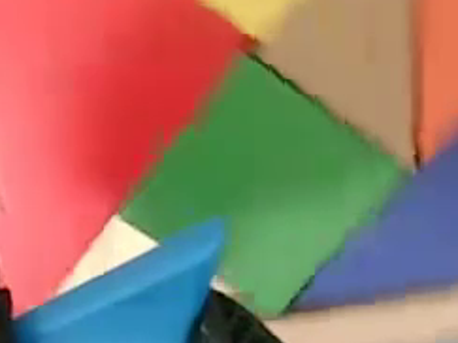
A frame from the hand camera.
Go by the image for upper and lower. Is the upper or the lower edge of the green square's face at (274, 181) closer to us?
upper
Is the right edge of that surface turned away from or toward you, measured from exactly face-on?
away
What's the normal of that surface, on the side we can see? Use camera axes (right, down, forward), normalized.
(0.08, 0.39, -0.92)
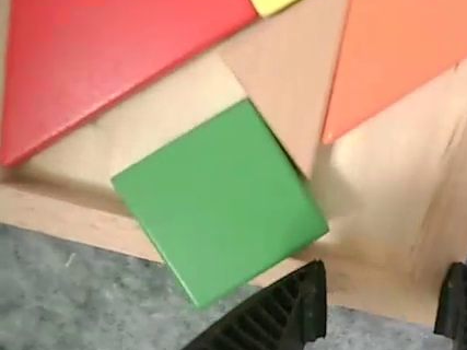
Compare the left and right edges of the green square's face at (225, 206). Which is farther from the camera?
left
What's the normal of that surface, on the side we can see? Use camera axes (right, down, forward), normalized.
(-0.18, 0.12, -0.98)
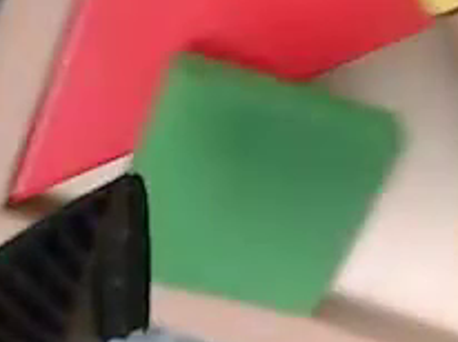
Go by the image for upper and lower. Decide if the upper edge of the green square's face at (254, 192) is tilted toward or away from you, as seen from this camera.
toward
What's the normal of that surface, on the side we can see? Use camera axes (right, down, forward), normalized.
(0.02, 0.42, -0.91)
